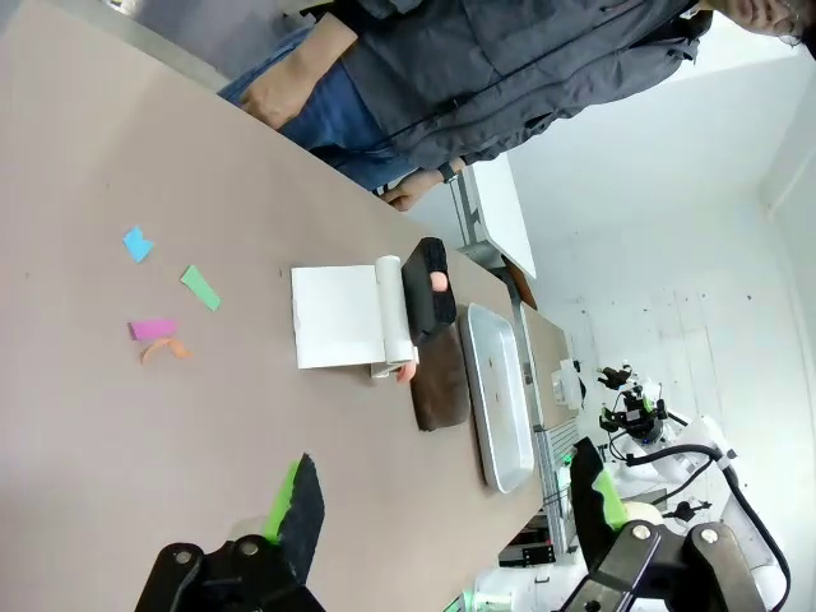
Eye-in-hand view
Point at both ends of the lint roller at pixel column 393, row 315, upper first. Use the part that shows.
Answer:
column 385, row 256 and column 402, row 374
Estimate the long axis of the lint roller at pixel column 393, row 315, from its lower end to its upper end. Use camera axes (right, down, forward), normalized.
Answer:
x=-0.15, y=-0.96, z=0.23
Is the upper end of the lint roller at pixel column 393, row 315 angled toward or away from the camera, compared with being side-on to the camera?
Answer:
away
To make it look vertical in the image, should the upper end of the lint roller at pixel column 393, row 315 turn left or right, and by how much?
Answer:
turn it 8 degrees right
